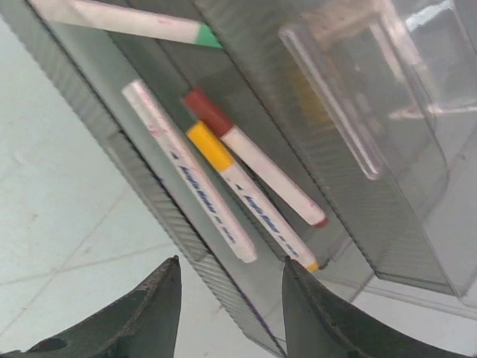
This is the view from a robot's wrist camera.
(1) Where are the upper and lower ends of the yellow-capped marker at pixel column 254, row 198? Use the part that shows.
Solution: column 193, row 125 and column 314, row 271
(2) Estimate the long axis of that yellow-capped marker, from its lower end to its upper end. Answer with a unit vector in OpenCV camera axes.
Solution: x=-0.62, y=-0.73, z=-0.28
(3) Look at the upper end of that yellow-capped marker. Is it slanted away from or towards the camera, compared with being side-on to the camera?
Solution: towards
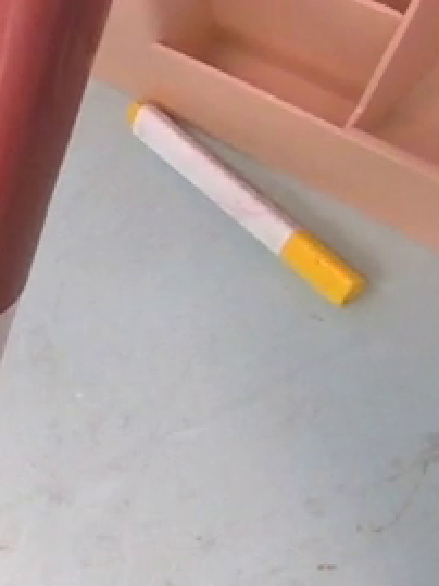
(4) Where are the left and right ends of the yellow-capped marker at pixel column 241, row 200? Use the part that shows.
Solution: column 129, row 107 and column 354, row 296
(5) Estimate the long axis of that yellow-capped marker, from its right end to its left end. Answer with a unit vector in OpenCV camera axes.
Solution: x=-0.64, y=-0.63, z=0.44
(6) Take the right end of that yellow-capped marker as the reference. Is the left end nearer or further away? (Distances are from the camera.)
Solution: further away
